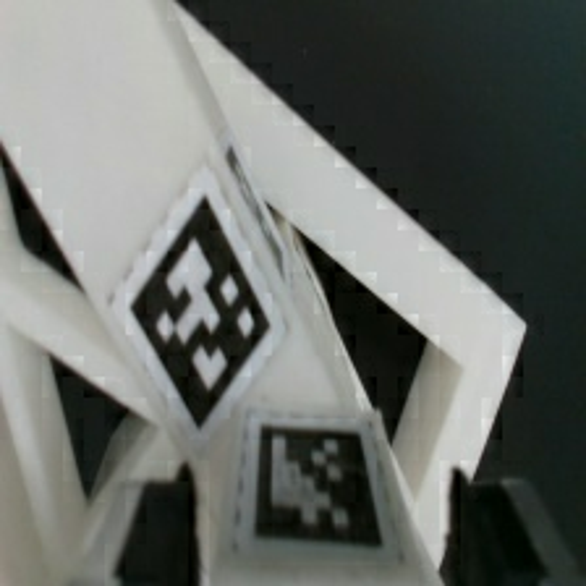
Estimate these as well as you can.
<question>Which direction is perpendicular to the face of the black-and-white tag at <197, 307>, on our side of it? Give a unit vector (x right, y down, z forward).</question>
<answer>(0.09, 0.29, -0.95)</answer>
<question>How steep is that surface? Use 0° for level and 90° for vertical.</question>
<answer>1 degree.</answer>
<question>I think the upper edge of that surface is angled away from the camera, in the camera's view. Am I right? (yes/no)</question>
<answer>No.</answer>
